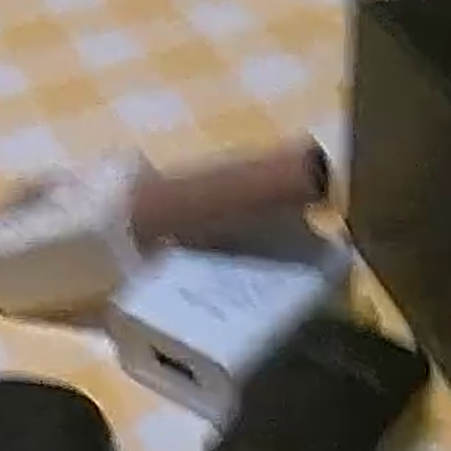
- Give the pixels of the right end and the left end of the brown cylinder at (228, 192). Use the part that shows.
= (330, 168) and (127, 219)
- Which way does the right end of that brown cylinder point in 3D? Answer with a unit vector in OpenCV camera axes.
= x=0.87, y=-0.21, z=-0.45
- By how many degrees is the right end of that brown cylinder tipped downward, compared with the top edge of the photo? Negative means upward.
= -14
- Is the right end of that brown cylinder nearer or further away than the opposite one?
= nearer
